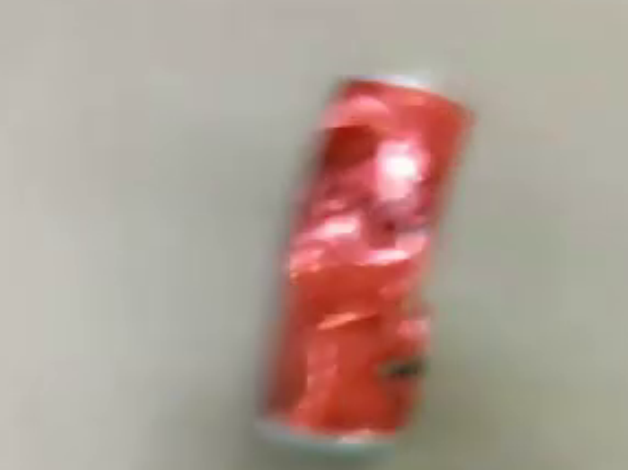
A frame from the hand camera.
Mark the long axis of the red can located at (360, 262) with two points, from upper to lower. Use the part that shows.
(397, 73) and (325, 451)
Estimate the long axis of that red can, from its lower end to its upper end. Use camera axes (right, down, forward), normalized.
x=0.19, y=-0.98, z=0.04
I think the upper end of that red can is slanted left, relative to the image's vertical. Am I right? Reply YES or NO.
NO
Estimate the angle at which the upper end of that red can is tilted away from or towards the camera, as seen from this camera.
1° away
